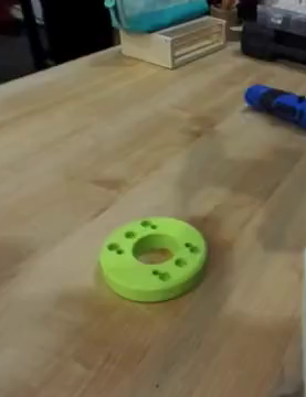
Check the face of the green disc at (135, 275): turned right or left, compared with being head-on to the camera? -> left
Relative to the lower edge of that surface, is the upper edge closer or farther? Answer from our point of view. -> farther
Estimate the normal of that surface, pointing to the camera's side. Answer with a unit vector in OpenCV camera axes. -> (-0.08, -0.78, -0.62)
